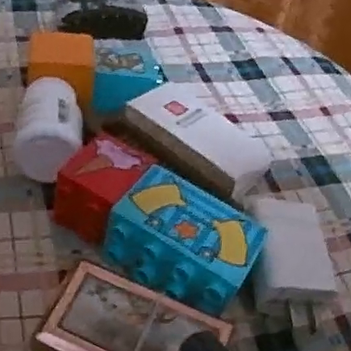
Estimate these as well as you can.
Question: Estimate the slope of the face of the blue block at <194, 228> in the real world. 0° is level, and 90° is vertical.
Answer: 1 deg

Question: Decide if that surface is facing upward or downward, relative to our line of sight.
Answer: Upward

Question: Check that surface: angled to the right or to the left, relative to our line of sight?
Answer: To the right

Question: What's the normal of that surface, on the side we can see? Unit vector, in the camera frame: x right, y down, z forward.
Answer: x=0.23, y=-0.71, z=-0.67

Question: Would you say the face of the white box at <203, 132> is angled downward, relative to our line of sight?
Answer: No

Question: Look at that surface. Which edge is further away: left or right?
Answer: The right edge

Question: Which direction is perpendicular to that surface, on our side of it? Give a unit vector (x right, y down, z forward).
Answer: x=0.24, y=-0.71, z=-0.66

